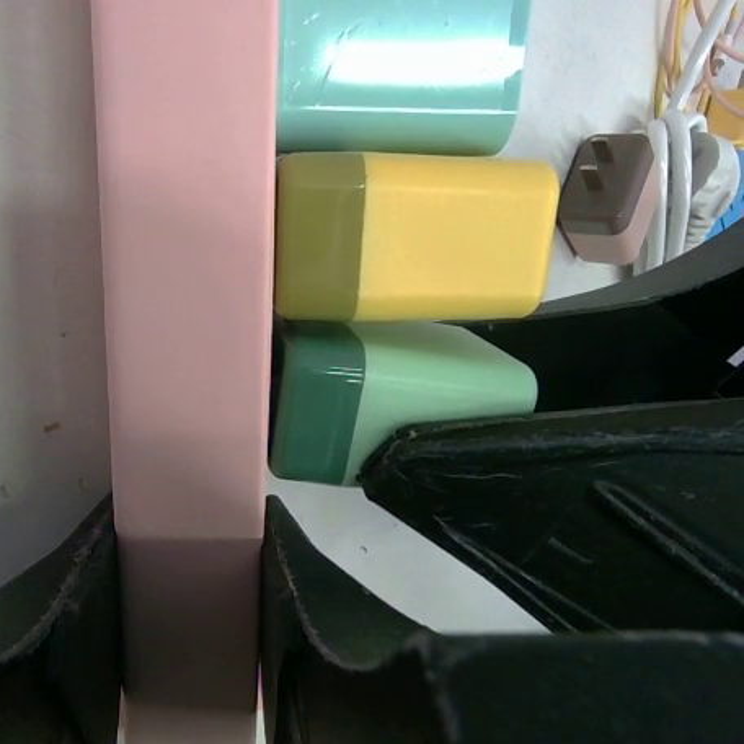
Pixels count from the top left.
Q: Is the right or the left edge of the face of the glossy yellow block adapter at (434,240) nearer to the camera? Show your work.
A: Normal (right, down, forward): [0.33, 0.21, -0.92]
Result: Left
